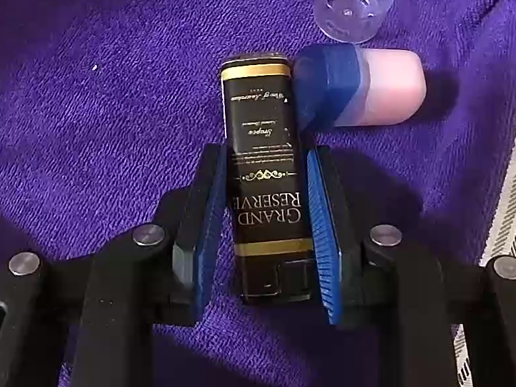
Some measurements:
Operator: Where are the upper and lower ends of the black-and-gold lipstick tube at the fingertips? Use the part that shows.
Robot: column 256, row 55 and column 279, row 302
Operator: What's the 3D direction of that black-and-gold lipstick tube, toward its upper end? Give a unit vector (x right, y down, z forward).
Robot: (-0.09, -0.99, 0.10)
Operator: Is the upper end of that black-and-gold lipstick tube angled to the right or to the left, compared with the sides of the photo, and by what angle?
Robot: 5 degrees to the left
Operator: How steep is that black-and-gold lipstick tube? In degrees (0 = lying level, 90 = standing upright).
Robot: 0 degrees
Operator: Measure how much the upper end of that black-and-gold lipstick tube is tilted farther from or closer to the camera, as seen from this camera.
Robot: 8 degrees farther from the camera
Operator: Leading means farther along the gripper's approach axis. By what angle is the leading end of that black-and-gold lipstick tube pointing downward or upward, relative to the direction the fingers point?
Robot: 50 degrees upward
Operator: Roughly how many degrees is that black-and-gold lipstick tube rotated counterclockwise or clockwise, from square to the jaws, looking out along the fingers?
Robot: 7 degrees counterclockwise
